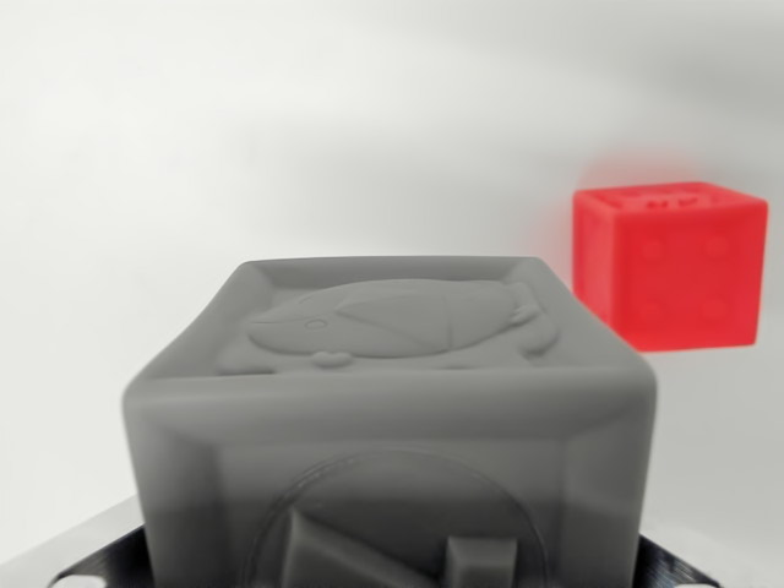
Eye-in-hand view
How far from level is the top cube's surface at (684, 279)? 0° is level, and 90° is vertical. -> 1°
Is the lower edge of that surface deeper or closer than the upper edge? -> deeper
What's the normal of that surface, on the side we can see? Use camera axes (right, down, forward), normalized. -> (-0.04, 0.27, -0.96)
